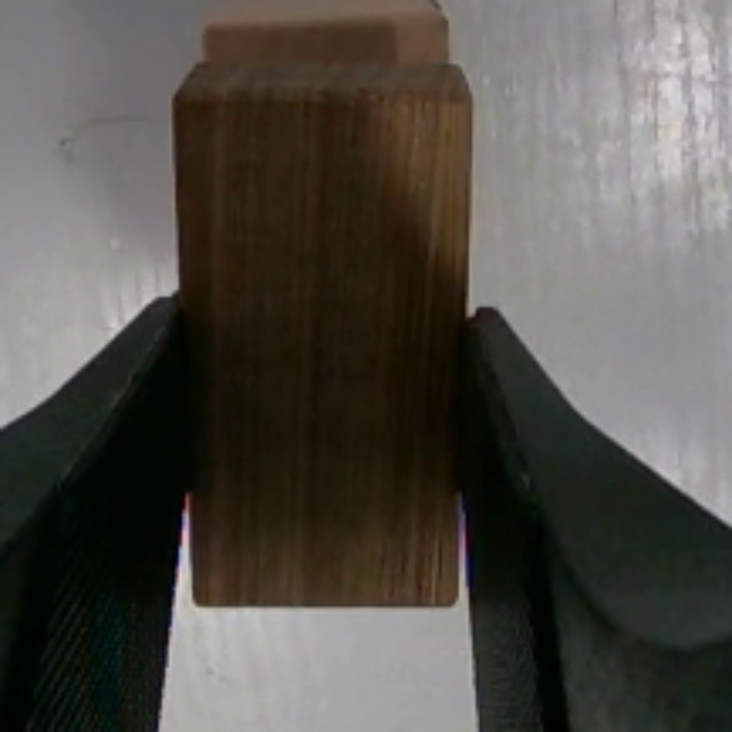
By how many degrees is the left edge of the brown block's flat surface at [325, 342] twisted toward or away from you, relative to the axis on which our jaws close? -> Toward by 3°
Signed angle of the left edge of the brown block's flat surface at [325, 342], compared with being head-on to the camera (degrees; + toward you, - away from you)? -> 0
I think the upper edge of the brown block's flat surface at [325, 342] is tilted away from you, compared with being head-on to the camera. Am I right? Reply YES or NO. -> NO
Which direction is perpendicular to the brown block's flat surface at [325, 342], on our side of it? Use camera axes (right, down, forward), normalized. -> (0.02, 0.35, -0.94)
